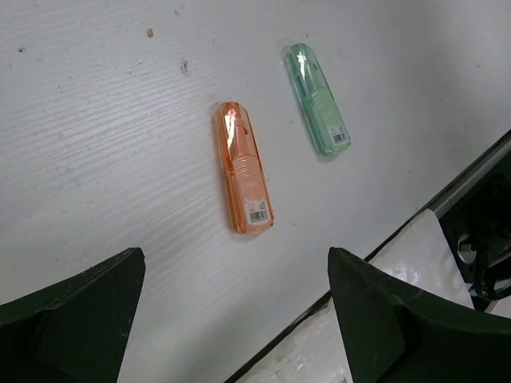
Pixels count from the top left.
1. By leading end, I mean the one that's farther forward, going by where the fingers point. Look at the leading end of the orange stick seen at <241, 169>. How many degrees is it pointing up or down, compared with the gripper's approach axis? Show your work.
Ends: upper <227, 101>; lower <255, 233>
Axis, lower to upper (right, down, forward): [-0.21, -0.97, 0.12]
Fingers: [-0.02, -0.73, 0.69]
Result: Up by 36°
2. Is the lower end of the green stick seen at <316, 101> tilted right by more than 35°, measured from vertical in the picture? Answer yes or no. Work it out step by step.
Ends: lower <339, 154>; upper <292, 44>
Result: No
